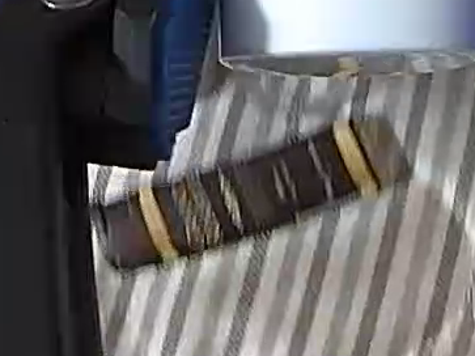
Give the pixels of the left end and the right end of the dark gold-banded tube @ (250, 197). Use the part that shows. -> (97, 240) and (399, 142)
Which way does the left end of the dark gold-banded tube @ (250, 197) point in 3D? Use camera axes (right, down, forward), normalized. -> [-0.92, 0.35, 0.19]
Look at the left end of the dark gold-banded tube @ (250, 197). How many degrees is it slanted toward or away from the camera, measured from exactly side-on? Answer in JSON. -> {"direction": "away", "degrees": 11}
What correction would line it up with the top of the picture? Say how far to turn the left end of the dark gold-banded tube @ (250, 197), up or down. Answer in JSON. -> {"turn": "up", "degrees": 18}
